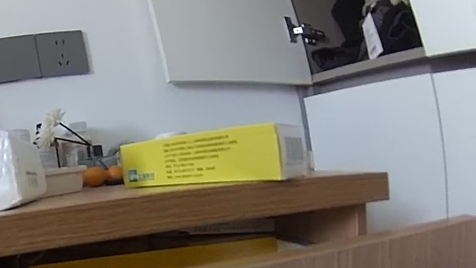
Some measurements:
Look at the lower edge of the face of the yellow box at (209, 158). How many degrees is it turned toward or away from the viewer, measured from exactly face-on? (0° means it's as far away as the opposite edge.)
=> 3 deg away
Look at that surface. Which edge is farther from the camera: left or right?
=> Left
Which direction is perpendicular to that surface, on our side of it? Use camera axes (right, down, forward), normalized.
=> x=-0.50, y=0.00, z=-0.87
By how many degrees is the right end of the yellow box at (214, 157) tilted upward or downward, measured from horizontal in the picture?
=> 6 deg up
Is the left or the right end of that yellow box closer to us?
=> Right
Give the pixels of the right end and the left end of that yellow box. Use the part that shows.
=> (307, 149) and (121, 169)
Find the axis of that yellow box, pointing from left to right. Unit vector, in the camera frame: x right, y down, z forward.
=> x=0.86, y=-0.14, z=-0.48
